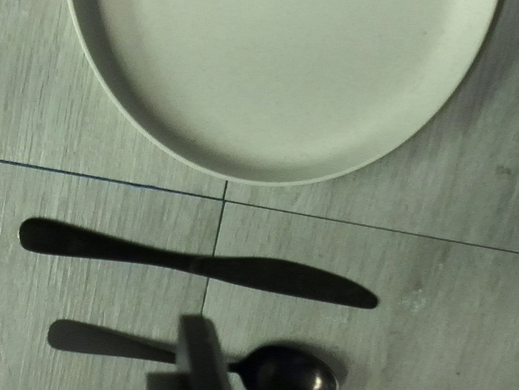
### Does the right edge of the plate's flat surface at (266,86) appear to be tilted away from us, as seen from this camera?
yes

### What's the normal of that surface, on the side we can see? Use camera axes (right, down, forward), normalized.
[0.28, 0.05, -0.96]

